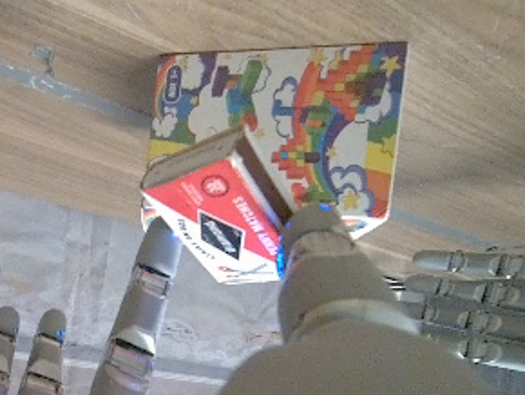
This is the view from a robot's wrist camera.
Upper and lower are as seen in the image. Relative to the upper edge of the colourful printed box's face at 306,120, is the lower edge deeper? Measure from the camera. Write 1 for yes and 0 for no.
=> 0
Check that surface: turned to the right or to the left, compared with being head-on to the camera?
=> right
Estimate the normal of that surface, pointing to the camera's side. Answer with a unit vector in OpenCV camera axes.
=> [0.17, -0.31, -0.94]
